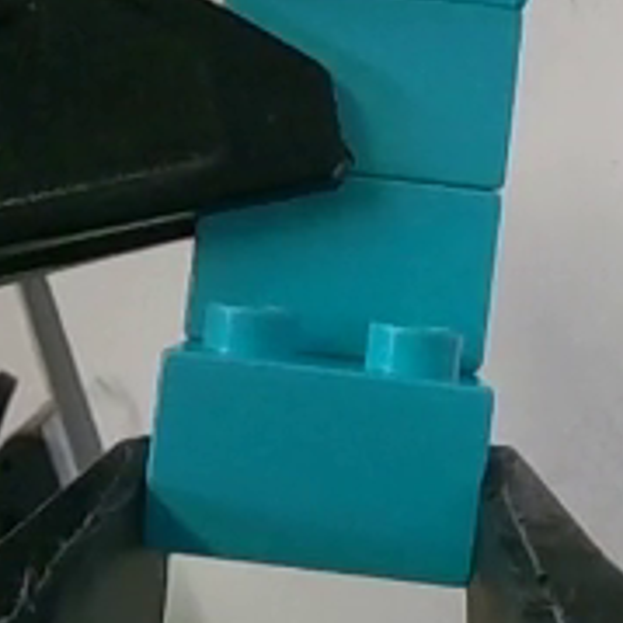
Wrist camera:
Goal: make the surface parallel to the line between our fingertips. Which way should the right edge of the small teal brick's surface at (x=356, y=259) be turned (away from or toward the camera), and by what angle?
Turn it toward the camera by 3 degrees.
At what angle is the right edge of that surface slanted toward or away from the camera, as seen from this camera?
Away from the camera by 2 degrees.
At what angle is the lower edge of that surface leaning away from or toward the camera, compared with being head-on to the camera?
0 degrees.
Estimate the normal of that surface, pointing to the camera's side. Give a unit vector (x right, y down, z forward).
[0.01, 0.04, -1.00]
